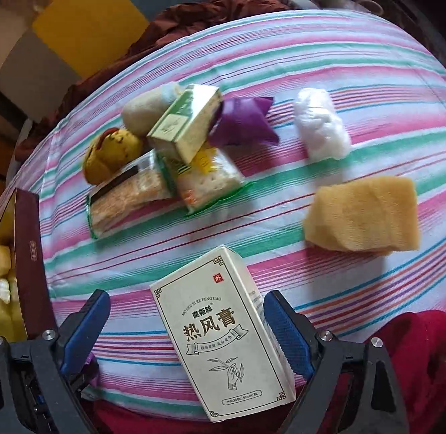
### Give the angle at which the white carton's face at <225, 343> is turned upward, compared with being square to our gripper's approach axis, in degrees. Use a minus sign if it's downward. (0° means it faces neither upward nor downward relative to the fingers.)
29

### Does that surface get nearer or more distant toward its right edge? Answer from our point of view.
Nearer.

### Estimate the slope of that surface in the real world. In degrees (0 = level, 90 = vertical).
2°.

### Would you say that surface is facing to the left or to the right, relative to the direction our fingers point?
To the left.

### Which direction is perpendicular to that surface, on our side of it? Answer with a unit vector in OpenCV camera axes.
[-0.26, -0.29, -0.92]

